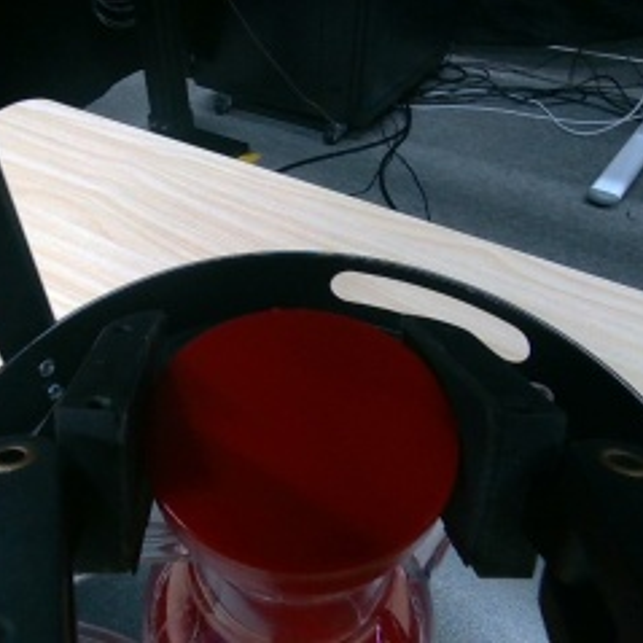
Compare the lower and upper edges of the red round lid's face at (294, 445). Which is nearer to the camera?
The lower edge
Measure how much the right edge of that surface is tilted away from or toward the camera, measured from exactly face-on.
Away from the camera by 4°
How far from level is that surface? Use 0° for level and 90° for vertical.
2°
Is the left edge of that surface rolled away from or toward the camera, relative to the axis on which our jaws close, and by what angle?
Away from the camera by 2°
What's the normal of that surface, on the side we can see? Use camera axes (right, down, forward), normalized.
(0.08, -0.70, -0.71)
